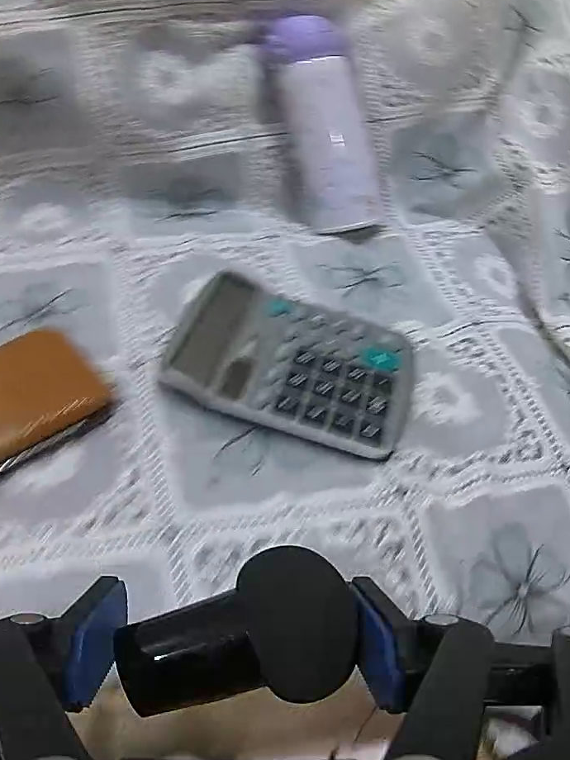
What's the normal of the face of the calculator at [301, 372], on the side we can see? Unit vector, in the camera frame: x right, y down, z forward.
(0.17, -0.68, -0.71)
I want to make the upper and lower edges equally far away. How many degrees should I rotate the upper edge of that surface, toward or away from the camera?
turn it 45 deg toward the camera
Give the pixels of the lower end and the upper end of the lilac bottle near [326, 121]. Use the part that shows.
[354, 230] and [293, 15]
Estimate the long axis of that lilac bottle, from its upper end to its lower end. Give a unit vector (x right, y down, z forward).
(0.25, 0.91, 0.34)
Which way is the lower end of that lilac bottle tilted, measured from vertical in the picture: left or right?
right
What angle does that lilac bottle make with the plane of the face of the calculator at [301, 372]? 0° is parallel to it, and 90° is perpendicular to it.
55 deg
